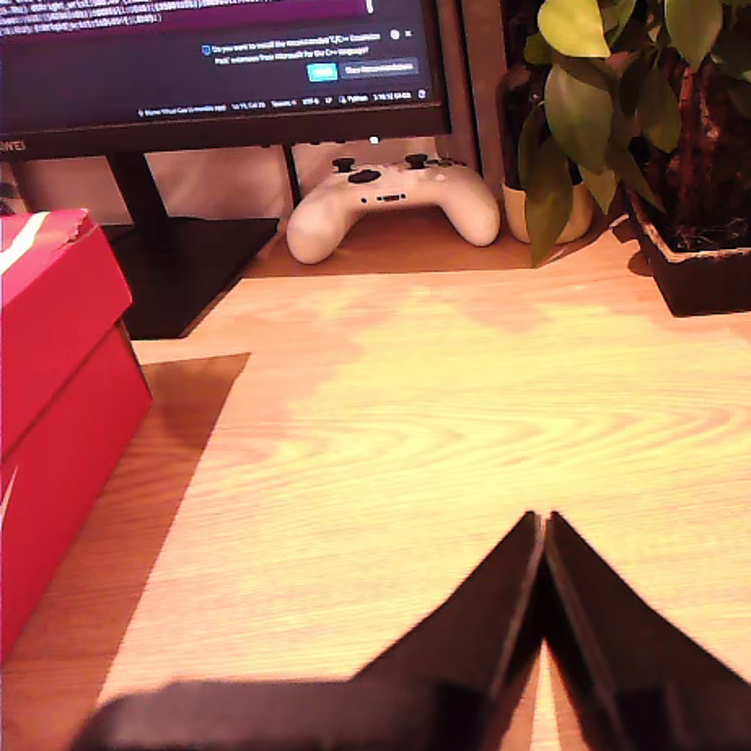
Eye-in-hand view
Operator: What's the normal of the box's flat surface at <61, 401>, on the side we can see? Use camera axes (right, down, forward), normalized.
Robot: x=0.99, y=-0.05, z=-0.15
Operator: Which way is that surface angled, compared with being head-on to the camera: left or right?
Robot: right
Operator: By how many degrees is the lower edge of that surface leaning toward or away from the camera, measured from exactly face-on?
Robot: toward by 5 deg
